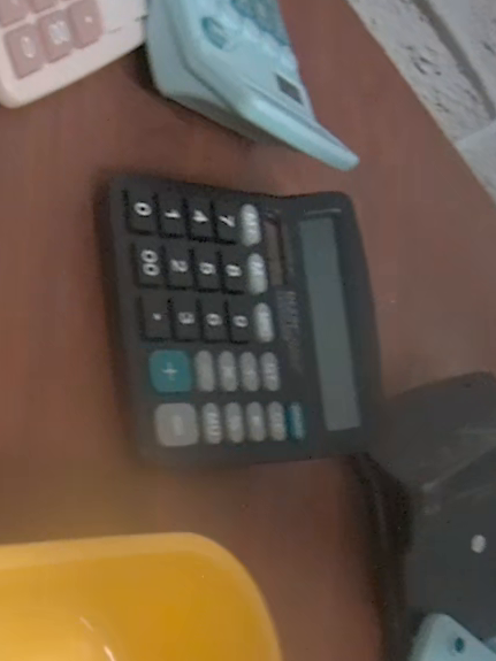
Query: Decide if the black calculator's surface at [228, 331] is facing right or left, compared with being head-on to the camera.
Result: Right.
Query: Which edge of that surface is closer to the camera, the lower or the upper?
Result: The lower edge.
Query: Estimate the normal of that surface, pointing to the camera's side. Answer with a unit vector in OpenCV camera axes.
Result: [0.75, -0.29, -0.59]
